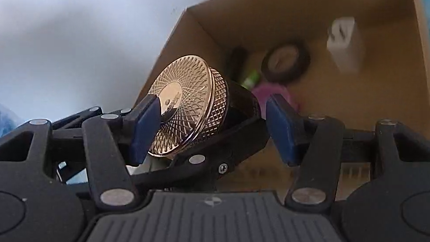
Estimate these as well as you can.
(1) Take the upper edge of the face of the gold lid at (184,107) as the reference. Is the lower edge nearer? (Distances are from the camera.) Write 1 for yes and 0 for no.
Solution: 1
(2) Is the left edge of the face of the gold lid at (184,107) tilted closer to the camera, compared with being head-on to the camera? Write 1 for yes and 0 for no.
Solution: 0
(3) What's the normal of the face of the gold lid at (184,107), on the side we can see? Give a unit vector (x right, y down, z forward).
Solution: (-0.55, -0.30, -0.78)
